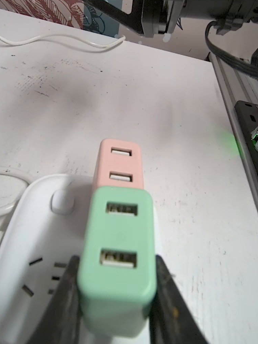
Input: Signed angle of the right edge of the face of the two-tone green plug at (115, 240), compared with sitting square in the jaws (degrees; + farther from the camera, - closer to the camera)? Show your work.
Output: Normal (right, down, forward): [0.08, -0.62, -0.78]
Line between the fingertips: [1.00, -0.01, 0.07]
Result: 2
